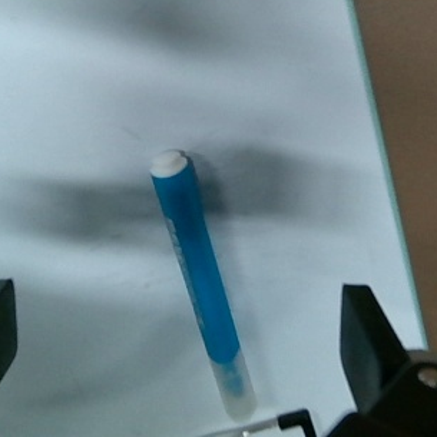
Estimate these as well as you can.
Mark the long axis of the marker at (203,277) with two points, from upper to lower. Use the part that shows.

(164,152) and (246,418)

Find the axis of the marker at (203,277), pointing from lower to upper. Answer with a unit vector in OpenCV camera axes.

x=-0.24, y=-0.82, z=-0.52

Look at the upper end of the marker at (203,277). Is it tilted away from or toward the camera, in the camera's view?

Toward.

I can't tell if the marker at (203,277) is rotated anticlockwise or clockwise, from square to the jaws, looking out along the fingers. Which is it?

Anticlockwise.

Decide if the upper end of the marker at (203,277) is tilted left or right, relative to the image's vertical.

Left.

